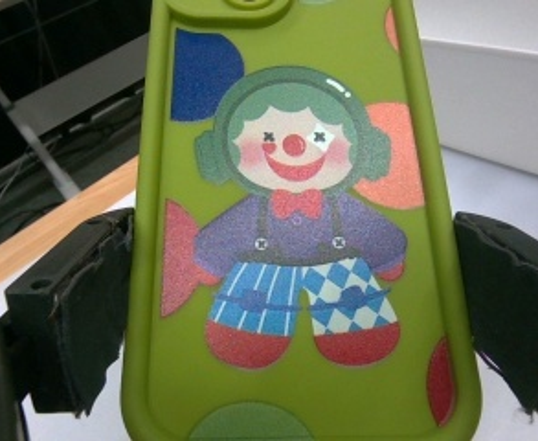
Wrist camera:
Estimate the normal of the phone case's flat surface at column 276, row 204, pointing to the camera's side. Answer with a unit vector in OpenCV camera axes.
(0.04, -0.29, -0.96)
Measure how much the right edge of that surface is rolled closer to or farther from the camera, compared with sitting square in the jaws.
farther from the camera by 1 degree
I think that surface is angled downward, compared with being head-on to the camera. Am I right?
no
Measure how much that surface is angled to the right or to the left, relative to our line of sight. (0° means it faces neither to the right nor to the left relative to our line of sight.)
to the right by 4 degrees
